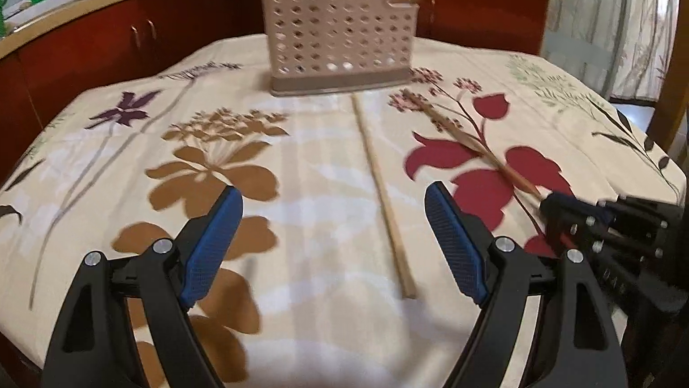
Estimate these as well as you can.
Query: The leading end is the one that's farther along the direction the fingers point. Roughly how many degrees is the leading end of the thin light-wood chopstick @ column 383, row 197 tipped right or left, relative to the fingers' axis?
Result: left by 4 deg
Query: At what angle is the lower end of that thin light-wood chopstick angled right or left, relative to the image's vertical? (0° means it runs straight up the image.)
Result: right by 16 deg
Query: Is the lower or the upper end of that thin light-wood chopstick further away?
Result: the upper end
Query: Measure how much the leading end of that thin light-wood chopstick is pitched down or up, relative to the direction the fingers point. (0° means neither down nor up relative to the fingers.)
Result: up by 16 deg
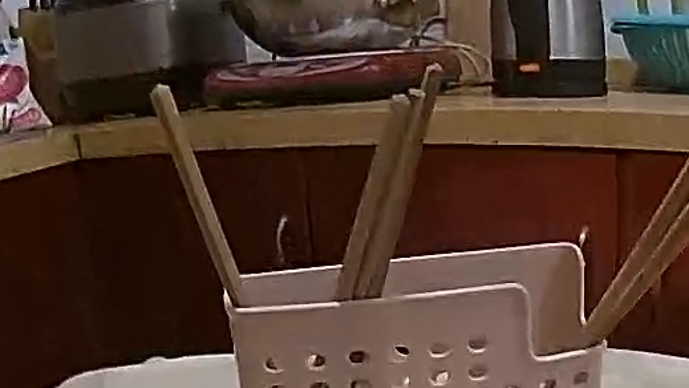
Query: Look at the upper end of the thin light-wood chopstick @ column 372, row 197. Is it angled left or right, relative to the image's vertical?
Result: right
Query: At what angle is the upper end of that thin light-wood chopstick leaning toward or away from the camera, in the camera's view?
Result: toward the camera by 28 deg
